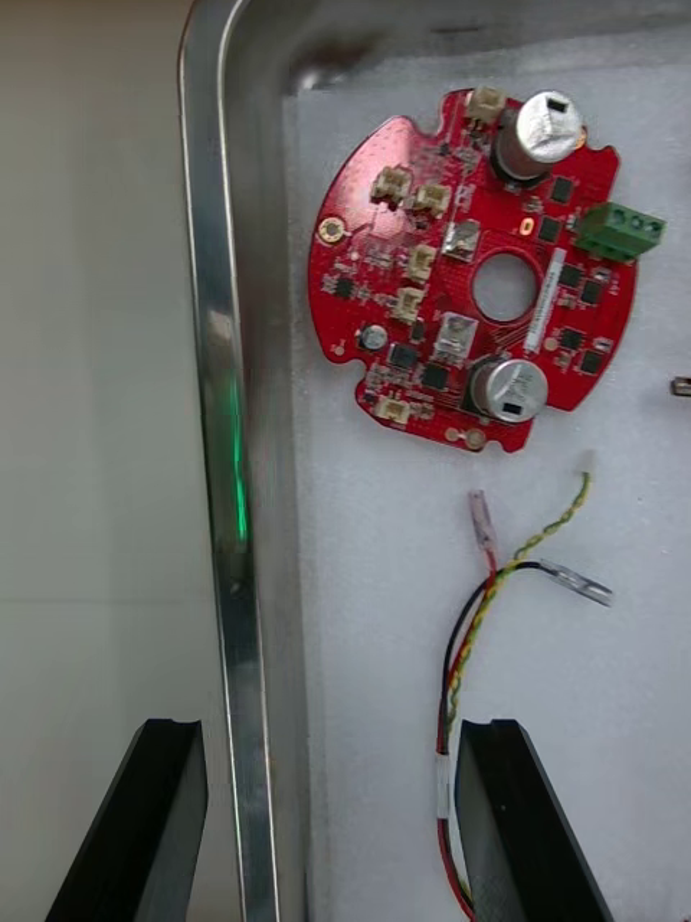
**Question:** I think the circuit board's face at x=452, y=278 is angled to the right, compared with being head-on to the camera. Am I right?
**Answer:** yes

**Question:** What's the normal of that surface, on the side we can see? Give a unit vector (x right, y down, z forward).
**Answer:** (0.11, 0.18, -0.98)

